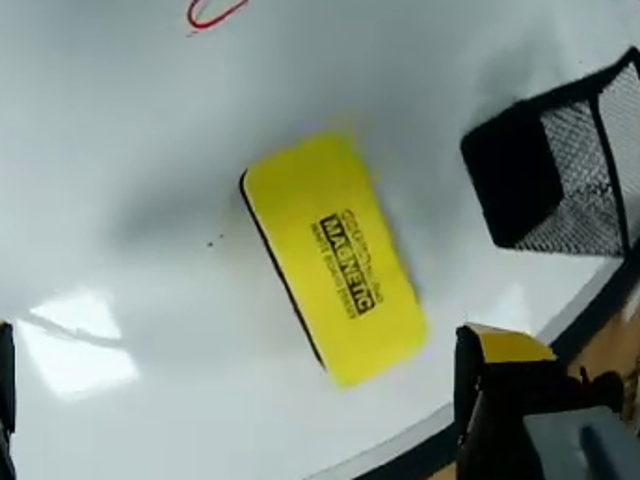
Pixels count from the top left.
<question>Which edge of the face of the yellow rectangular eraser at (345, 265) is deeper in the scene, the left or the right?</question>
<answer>The right edge.</answer>
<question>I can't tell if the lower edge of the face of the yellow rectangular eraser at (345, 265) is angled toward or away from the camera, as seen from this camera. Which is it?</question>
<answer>Away from the camera.</answer>
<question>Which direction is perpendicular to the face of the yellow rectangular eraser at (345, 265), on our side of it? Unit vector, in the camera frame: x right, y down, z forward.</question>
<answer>x=0.27, y=0.07, z=-0.96</answer>
